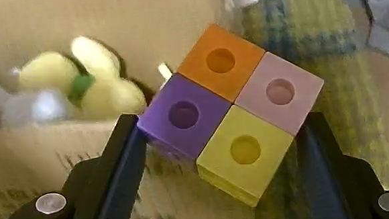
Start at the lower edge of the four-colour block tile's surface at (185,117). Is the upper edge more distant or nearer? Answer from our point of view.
more distant
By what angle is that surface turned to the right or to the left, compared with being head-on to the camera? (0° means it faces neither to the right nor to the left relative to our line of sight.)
left by 5°
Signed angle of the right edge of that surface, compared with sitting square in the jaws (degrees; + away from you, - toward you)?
-1
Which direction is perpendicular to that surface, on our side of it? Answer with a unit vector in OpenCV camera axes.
[-0.06, -0.37, -0.93]
